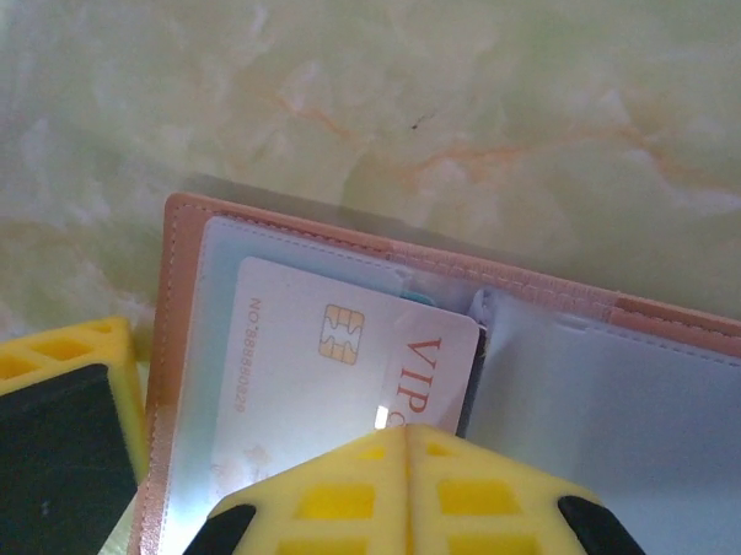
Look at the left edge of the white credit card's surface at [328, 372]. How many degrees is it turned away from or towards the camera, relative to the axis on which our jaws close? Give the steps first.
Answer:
Normal (right, down, forward): x=-0.39, y=0.11, z=-0.91
Line between the fingertips: x=1.00, y=-0.02, z=-0.07
Result: 19 deg away from the camera.
